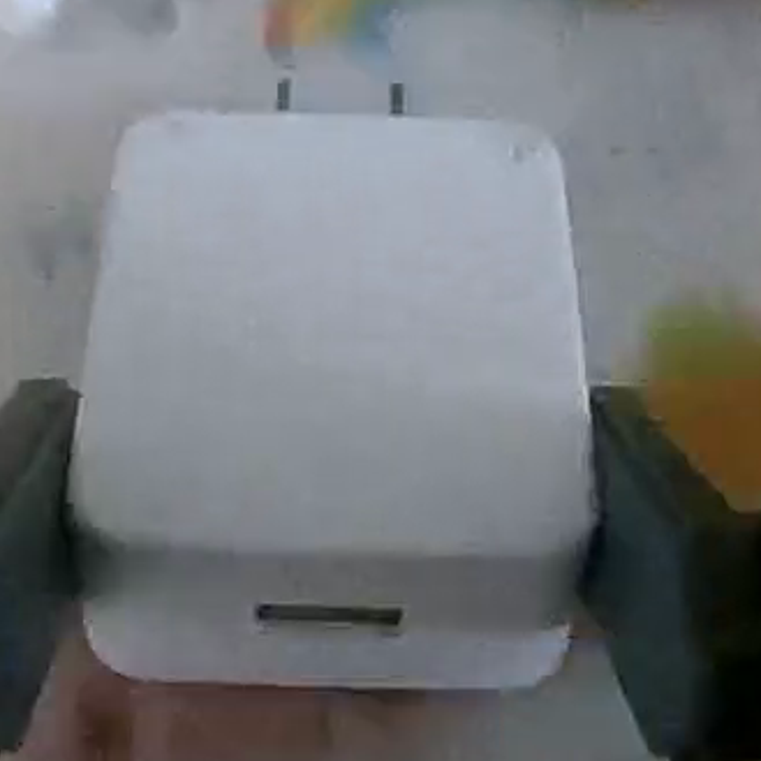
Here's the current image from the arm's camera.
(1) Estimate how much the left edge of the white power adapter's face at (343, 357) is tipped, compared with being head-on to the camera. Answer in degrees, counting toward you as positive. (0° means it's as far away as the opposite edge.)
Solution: 1
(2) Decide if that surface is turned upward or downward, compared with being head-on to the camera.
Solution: up
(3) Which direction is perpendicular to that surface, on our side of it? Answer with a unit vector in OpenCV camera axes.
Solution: x=0.04, y=-0.57, z=-0.82
